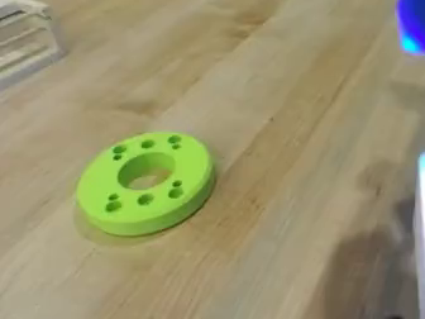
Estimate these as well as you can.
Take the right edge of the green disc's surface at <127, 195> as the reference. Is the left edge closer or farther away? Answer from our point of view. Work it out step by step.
Normal (right, down, forward): (-0.18, -0.70, -0.69)
Result: Farther away.
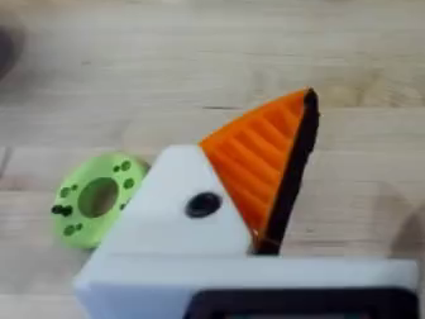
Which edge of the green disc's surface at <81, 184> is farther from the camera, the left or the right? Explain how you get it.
Normal (right, down, forward): (-0.40, -0.31, -0.86)
Result: The left edge.
